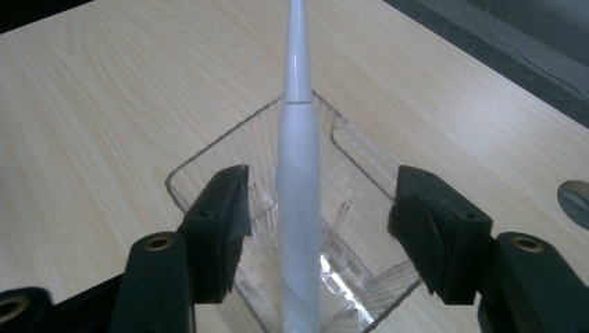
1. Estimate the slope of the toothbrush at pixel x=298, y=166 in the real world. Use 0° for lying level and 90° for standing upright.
39°
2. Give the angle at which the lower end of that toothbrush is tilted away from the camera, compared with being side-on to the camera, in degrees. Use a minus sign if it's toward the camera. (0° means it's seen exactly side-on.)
13
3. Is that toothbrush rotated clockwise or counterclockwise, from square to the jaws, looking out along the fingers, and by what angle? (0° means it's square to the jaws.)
Counterclockwise by 1°
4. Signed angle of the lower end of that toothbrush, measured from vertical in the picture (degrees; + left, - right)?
0
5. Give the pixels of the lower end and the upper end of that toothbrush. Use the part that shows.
x=299, y=332 and x=297, y=0
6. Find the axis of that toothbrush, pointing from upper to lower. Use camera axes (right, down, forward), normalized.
x=0.01, y=0.98, z=0.17
